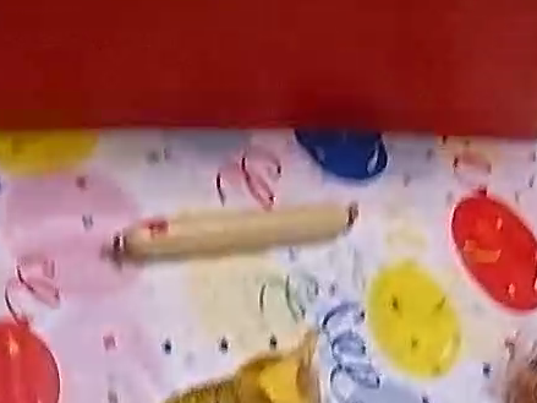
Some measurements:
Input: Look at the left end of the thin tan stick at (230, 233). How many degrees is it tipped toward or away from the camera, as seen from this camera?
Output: 28 degrees toward
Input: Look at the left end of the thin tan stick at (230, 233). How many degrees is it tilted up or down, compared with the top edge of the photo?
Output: 6 degrees down
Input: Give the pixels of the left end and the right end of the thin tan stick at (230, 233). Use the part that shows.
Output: (105, 247) and (356, 221)
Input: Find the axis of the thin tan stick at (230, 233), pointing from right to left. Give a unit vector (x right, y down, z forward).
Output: (-0.87, 0.08, -0.49)
